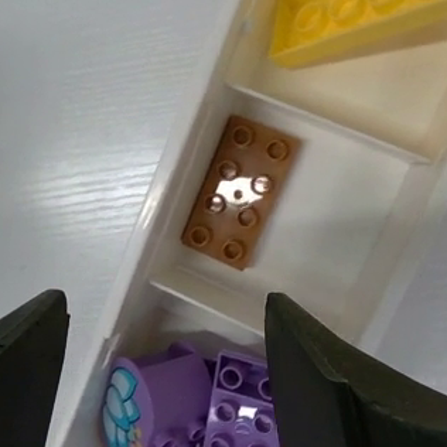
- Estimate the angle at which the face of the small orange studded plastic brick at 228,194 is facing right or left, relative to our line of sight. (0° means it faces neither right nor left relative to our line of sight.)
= 7 degrees left.
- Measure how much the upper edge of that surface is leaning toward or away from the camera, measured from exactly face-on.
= 7 degrees toward.
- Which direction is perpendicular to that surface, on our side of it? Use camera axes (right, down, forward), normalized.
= (-0.12, 0.17, -0.98)
